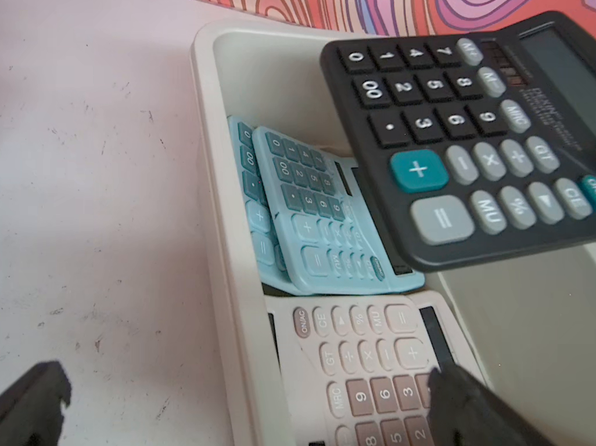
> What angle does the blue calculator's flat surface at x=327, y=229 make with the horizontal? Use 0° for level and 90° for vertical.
22 degrees
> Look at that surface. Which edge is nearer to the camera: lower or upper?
lower
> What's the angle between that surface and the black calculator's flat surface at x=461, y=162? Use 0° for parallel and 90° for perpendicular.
32 degrees
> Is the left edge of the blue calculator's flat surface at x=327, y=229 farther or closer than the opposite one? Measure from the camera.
closer
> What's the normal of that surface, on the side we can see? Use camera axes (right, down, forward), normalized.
[0.68, -0.36, -0.63]
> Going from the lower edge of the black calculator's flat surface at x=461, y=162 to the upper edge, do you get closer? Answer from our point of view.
no
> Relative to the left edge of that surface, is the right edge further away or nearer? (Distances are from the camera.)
further away
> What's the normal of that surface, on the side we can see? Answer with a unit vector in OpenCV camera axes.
[0.20, -0.42, -0.89]
